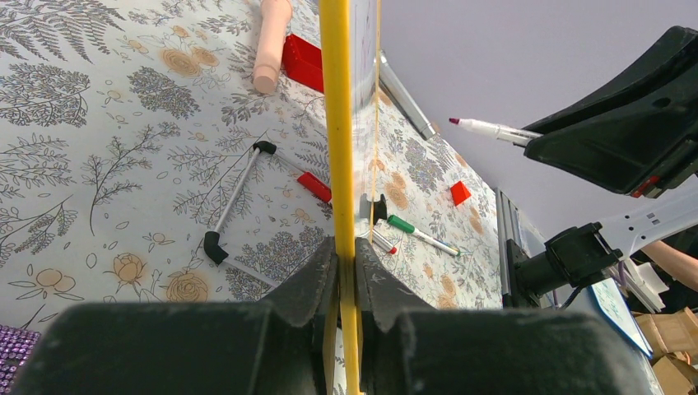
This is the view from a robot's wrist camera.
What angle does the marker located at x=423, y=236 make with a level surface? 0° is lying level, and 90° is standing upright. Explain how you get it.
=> Ends: left x=388, y=217; right x=459, y=255
Axis, right to left (right, down, forward): (-0.76, -0.40, -0.51)
Up: (0.63, -0.55, -0.54)
Result: 1 deg
